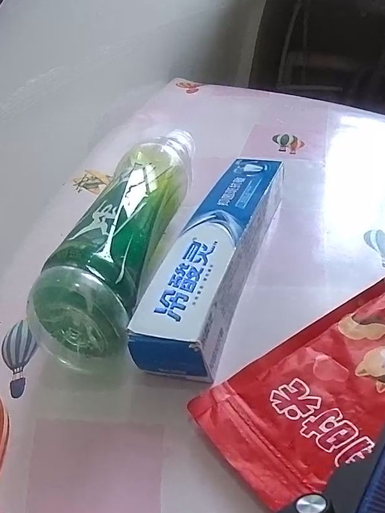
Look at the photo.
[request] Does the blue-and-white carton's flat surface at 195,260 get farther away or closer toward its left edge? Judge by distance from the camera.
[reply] Farther away.
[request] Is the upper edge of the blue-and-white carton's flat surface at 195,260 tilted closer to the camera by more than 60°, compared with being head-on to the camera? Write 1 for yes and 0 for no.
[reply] 0
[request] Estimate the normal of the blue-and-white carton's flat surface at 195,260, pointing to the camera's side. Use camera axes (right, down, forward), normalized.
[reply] [-0.14, -0.78, -0.61]
